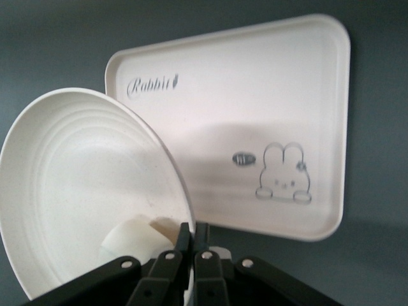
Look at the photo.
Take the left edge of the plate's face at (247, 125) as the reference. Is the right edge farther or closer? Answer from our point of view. Closer.
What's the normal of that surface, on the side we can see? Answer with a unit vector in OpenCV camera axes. x=-0.44, y=0.09, z=-0.89
